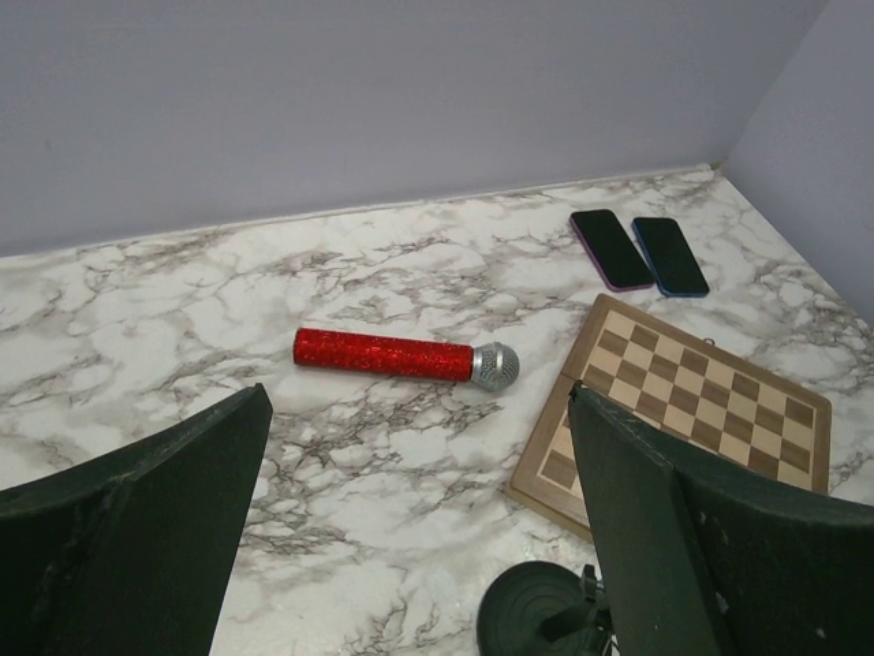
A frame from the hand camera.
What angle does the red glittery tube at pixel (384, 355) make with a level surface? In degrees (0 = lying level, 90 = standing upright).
2°.
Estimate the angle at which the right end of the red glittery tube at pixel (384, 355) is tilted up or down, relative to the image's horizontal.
Down by 6°.
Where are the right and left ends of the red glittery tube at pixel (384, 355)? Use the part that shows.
(471, 364) and (293, 345)
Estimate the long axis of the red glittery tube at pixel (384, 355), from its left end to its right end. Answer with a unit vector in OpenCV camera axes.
(0.99, 0.11, 0.04)
